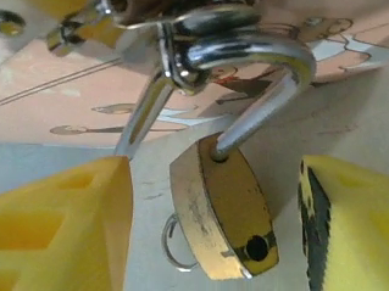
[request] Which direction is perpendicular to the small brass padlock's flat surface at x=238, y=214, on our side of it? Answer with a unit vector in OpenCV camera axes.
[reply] [0.56, -0.39, -0.73]
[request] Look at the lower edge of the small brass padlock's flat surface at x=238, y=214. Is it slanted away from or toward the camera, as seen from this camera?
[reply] toward
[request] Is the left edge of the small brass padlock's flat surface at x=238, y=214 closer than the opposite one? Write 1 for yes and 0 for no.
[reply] 1
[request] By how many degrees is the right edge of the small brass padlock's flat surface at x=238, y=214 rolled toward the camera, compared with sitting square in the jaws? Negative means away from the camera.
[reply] -36
